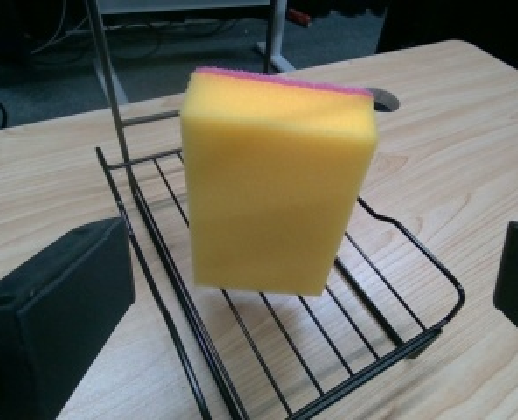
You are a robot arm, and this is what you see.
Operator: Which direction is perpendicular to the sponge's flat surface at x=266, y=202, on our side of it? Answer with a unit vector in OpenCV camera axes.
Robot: x=-0.06, y=0.72, z=-0.69
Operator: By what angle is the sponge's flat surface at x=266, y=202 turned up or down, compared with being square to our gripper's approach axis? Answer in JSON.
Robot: {"direction": "down", "degrees": 28}
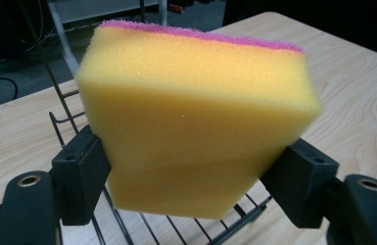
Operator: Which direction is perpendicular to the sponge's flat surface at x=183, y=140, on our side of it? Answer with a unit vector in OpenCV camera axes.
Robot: x=-0.01, y=0.78, z=-0.63
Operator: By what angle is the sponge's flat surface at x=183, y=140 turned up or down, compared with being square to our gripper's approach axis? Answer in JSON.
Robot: {"direction": "down", "degrees": 34}
